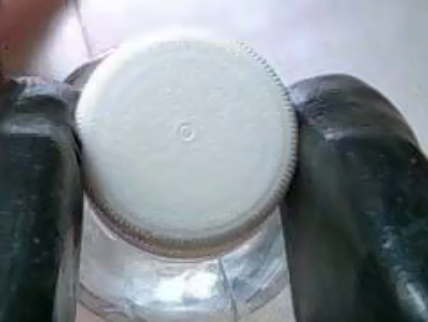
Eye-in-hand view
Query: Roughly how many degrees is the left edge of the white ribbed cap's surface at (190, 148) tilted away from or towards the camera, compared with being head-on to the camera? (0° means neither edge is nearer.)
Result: 0°
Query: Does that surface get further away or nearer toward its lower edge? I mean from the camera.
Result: nearer
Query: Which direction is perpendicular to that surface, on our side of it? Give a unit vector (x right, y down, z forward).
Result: x=0.03, y=-0.16, z=-0.99
